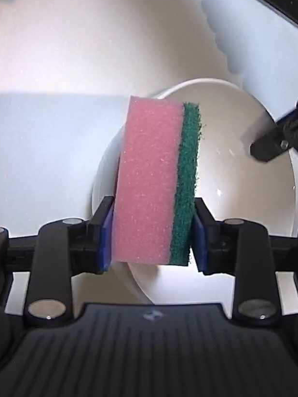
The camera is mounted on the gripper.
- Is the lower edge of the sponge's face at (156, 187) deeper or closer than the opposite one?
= Closer.
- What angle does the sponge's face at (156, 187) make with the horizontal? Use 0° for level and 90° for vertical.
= 36°.
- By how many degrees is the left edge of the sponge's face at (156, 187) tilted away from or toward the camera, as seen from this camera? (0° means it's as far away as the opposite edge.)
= Away by 1°.
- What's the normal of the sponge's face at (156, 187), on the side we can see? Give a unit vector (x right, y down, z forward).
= (-0.04, -0.15, -0.99)
